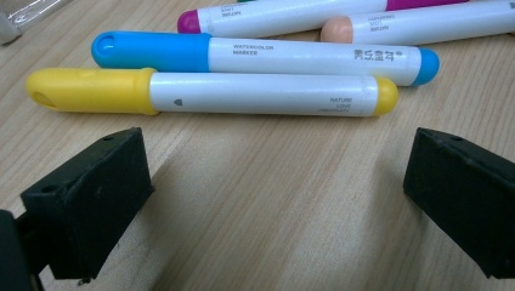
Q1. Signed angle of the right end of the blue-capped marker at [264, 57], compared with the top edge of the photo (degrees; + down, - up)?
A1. 3

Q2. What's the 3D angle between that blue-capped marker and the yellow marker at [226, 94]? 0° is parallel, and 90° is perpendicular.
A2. 1 degree

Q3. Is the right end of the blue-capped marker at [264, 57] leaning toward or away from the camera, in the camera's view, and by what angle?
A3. 2 degrees away from the camera

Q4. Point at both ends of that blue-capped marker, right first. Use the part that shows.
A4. [439, 65] and [92, 50]

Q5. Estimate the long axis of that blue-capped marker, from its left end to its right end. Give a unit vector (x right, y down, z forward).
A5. [1.00, 0.04, 0.01]

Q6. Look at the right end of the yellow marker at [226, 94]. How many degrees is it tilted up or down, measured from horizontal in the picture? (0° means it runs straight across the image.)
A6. 1 degree down

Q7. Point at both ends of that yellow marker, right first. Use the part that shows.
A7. [397, 98] and [27, 89]

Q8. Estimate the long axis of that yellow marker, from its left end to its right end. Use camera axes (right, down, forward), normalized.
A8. [1.00, 0.02, 0.02]

